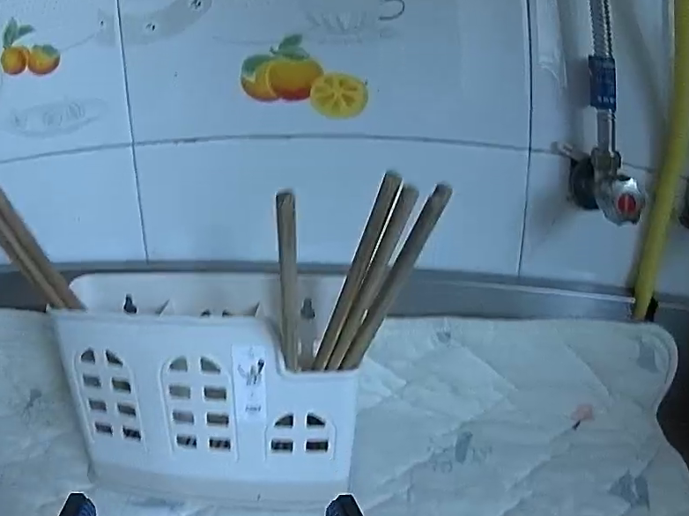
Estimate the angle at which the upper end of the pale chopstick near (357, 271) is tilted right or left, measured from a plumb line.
16° right
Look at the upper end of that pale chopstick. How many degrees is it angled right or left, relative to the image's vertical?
22° right
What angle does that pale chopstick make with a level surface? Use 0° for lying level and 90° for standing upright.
63°
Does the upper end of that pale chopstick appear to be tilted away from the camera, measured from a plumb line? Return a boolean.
False
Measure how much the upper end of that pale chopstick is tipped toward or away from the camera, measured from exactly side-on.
43° toward
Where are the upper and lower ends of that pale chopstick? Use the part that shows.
(395, 172) and (316, 370)
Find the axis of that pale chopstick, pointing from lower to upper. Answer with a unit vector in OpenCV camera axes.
x=0.27, y=-0.72, z=-0.64
